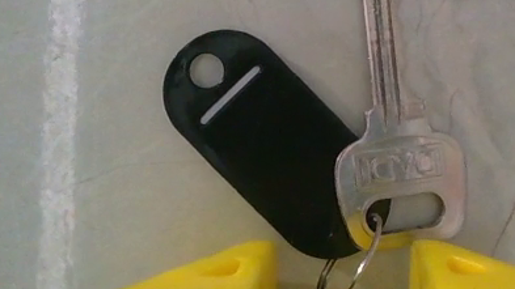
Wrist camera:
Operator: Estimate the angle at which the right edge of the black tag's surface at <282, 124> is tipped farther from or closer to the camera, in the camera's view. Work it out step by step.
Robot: Normal (right, down, forward): [-0.09, 0.09, -0.99]
Result: 3 degrees closer to the camera
